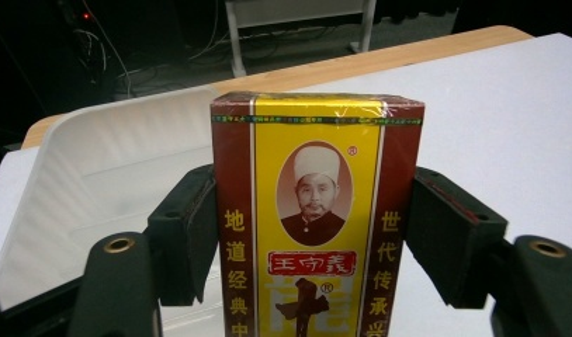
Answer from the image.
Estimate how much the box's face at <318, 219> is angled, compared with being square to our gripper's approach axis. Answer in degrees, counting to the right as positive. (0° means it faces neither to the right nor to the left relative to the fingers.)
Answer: 1
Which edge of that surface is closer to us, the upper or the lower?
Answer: upper
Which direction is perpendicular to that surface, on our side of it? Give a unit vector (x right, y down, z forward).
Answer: (0.03, 0.26, -0.96)
